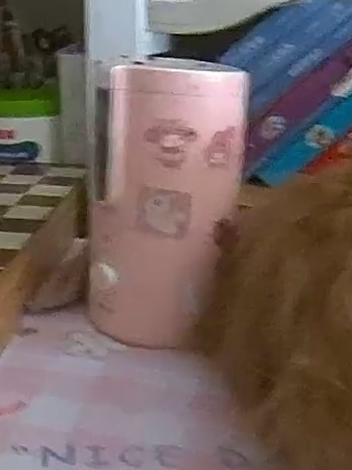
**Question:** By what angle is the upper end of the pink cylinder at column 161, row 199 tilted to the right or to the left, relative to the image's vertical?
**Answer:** 12° to the right.

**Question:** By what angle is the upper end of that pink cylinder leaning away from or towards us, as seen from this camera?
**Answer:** 14° towards us.

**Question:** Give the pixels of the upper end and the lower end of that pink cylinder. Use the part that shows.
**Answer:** column 191, row 58 and column 129, row 343

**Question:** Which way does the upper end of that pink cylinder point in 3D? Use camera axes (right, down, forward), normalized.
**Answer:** x=0.22, y=-0.93, z=-0.28

